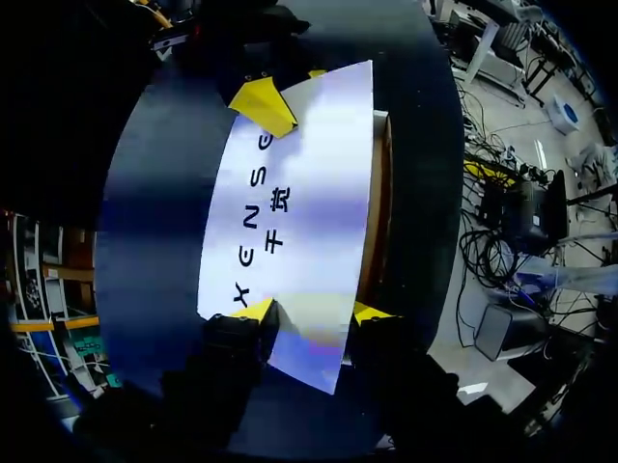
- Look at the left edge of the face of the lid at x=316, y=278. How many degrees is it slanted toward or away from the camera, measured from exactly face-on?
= Away from the camera by 33°
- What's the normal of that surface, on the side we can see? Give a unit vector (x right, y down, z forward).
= [-0.57, -0.14, -0.81]
